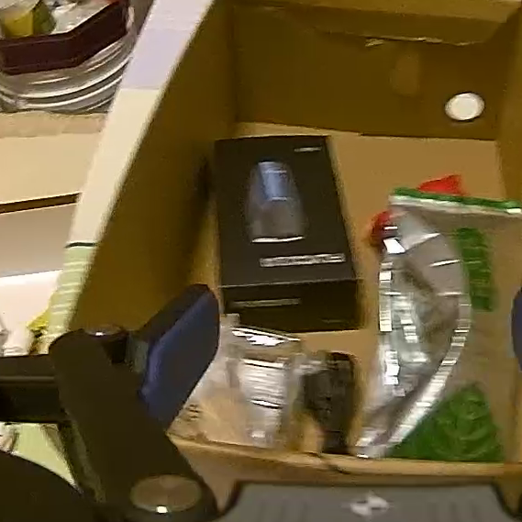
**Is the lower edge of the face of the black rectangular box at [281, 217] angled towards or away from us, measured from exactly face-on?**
towards

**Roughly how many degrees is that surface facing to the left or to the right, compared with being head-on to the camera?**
left by 1°

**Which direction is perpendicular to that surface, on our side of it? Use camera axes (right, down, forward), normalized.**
[-0.03, -0.63, -0.77]

